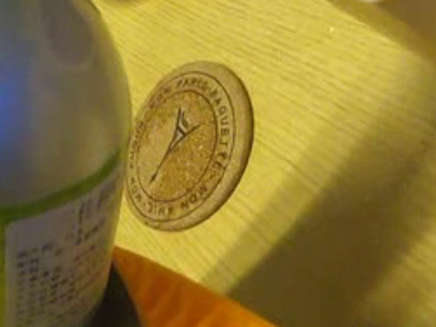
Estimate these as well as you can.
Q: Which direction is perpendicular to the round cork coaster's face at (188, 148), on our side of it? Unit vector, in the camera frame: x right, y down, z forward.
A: (-0.67, -0.16, -0.72)
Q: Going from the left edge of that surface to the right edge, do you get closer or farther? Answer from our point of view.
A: closer
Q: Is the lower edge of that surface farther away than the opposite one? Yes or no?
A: no
